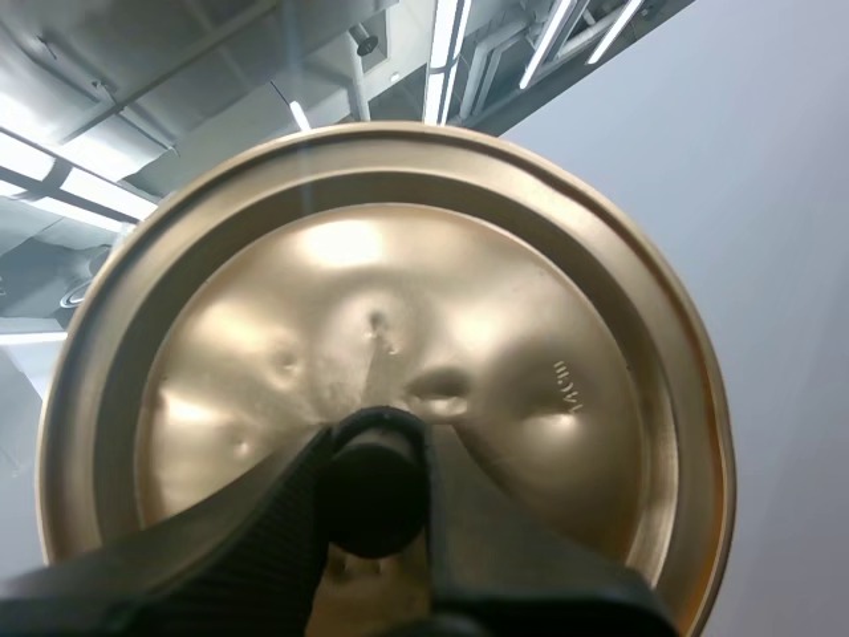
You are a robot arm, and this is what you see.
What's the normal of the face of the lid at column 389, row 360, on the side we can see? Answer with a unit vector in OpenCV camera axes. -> [-0.08, -0.06, -0.99]
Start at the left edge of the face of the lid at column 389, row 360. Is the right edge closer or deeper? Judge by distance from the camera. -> closer
